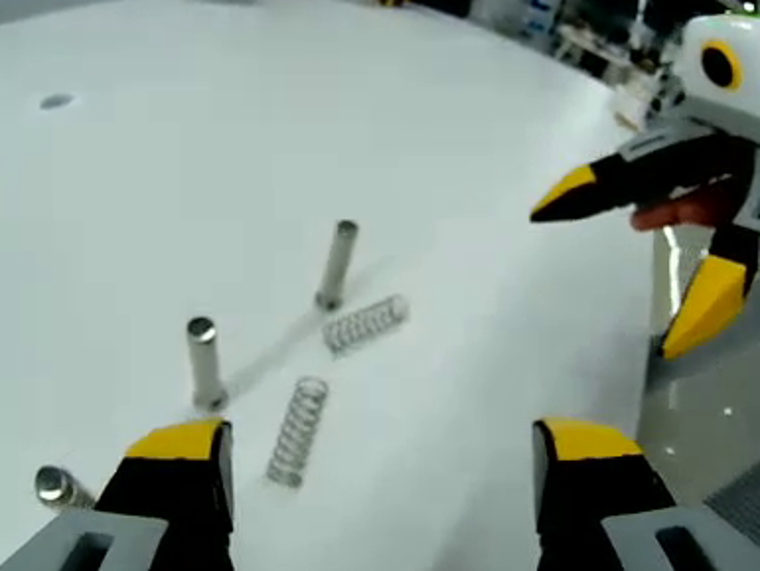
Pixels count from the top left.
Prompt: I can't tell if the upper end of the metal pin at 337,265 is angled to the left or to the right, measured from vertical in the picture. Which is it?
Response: to the right

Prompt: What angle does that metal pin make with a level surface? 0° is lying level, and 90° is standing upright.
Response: 90 degrees

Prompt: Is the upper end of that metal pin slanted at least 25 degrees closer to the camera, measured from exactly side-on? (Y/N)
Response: Y

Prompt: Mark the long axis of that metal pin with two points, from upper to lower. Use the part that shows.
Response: 349,220 and 326,311

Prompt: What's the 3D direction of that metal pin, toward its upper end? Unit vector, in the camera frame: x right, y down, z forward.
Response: x=0.25, y=-0.68, z=-0.69

